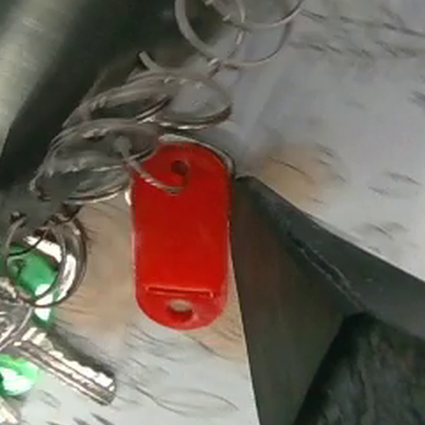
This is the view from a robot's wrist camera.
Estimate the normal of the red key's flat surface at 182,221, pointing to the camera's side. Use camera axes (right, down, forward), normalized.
[0.03, 0.19, -0.98]
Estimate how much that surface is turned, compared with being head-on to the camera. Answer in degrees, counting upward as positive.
-12
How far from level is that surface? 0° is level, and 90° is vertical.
19°
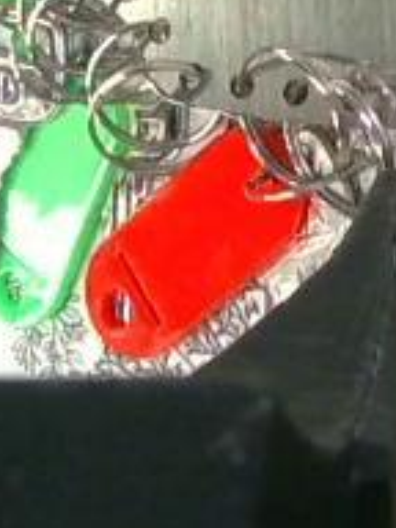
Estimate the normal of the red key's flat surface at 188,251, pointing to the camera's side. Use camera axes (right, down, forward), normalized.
[-0.55, 0.11, -0.83]
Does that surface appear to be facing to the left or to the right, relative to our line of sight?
left
